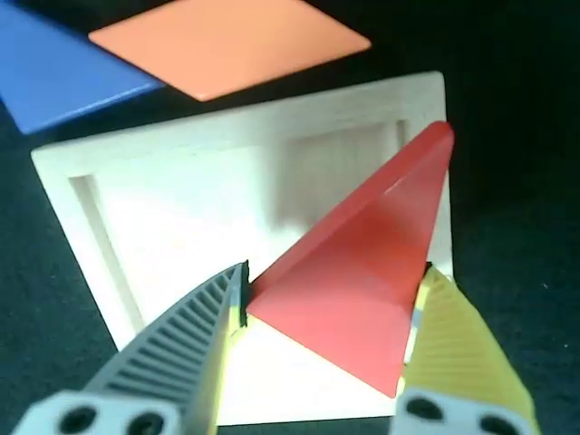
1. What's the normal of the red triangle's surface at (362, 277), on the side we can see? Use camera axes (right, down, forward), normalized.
x=0.02, y=0.50, z=-0.86
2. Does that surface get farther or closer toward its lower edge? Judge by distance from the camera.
Farther.
